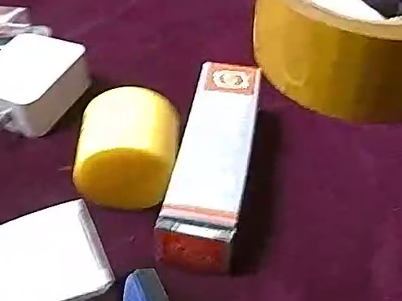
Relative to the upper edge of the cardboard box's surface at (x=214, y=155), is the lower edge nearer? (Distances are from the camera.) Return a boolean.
True
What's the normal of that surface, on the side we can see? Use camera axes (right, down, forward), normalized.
(0.00, -0.70, -0.72)
